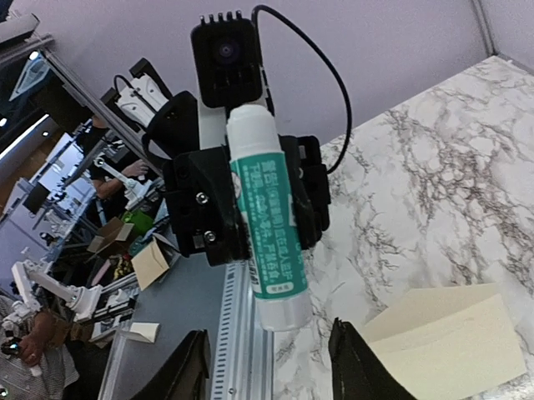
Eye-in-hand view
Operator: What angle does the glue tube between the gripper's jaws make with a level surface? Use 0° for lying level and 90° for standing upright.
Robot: 44°.
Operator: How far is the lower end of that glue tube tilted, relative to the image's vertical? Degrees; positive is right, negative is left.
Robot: 10
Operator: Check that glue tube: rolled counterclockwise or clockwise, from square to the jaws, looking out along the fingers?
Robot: Counterclockwise.
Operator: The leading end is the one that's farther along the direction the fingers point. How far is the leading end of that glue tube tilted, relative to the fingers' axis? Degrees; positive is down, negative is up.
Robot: -62
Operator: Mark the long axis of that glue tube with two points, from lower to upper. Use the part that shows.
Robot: column 288, row 330 and column 247, row 104
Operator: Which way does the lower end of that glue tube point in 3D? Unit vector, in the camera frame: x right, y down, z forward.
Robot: [0.18, 0.98, -0.03]
